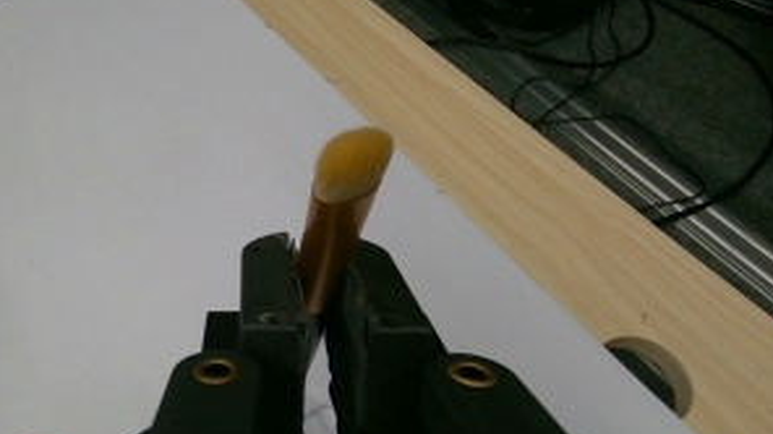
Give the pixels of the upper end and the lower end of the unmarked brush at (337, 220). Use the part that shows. (369, 126) and (306, 312)
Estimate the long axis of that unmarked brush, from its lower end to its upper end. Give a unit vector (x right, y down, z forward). [0.29, -0.71, -0.64]
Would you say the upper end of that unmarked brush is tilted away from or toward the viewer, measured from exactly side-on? toward
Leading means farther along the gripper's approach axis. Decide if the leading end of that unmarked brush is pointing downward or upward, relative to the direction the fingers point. down
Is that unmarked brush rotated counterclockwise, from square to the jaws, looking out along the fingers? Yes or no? no
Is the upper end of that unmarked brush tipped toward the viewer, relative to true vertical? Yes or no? no
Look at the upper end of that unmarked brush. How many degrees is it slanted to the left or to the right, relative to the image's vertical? right by 19°
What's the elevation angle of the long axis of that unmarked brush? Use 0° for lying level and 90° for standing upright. 70°
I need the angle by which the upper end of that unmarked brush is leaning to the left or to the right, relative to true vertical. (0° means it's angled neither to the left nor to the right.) right by 14°
